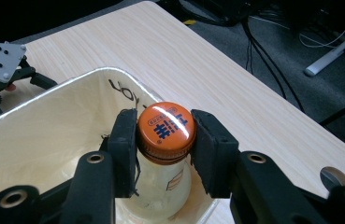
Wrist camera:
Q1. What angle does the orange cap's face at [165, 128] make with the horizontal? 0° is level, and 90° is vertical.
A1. 4°

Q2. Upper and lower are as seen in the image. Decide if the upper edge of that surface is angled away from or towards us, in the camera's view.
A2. away from us

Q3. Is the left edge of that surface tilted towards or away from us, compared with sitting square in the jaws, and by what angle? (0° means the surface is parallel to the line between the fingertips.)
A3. 1° towards us

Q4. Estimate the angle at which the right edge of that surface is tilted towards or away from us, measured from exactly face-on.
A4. 7° away from us

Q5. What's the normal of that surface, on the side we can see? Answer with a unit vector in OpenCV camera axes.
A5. x=0.13, y=-0.56, z=-0.82

